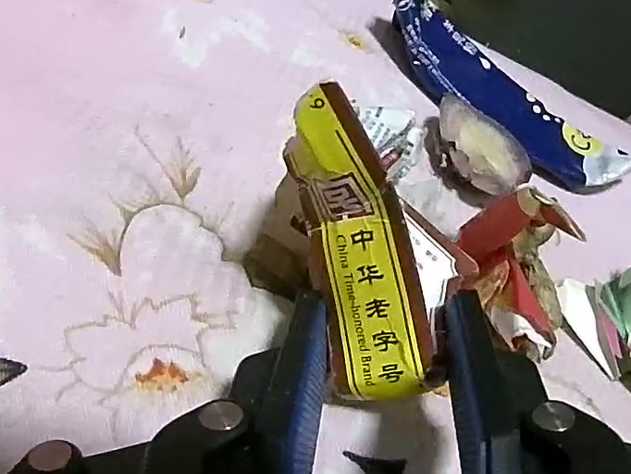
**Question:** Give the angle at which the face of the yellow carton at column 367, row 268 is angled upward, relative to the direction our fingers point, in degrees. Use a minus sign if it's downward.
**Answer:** 29

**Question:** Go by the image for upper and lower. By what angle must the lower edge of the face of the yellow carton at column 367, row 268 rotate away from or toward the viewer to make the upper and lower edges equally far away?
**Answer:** turn it away from the viewer by 3°

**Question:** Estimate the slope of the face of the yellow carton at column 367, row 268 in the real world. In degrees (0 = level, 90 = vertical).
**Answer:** 44°

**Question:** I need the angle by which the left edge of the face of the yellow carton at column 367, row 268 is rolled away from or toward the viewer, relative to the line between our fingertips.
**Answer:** away by 4°

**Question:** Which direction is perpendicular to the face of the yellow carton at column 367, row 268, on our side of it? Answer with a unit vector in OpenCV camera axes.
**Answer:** (-0.18, -0.11, -0.98)

